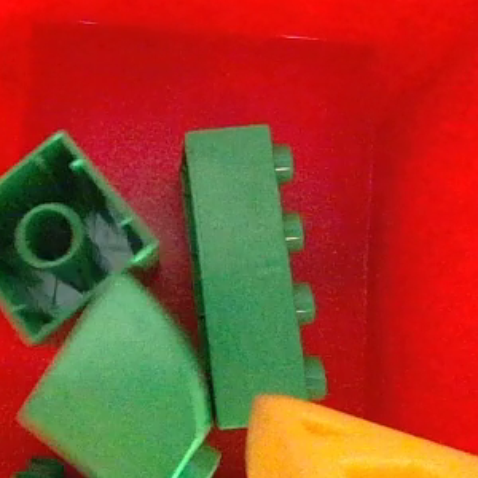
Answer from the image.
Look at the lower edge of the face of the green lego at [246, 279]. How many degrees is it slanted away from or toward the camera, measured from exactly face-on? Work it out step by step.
Normal (right, down, forward): x=0.06, y=-0.14, z=-0.99
Result: 5° toward.
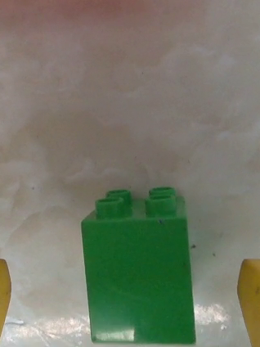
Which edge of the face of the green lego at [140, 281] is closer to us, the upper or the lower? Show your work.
Normal (right, down, forward): x=-0.12, y=0.11, z=-0.99
Result: Upper.
